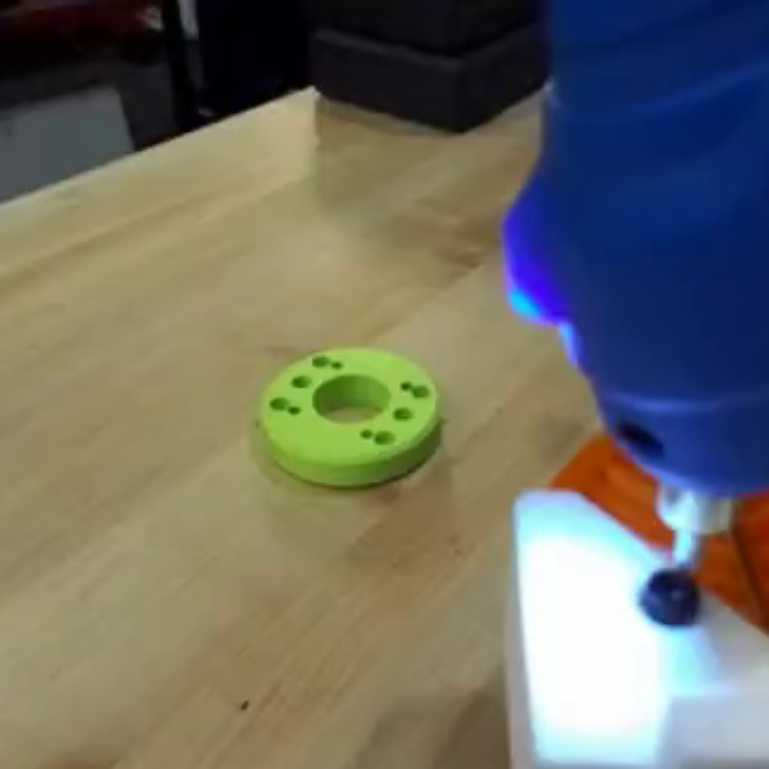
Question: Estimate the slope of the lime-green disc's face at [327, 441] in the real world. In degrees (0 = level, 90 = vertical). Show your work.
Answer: Normal (right, down, forward): [-0.03, -0.78, -0.62]
Up: [-0.02, -0.79, -0.61]
Result: 1°

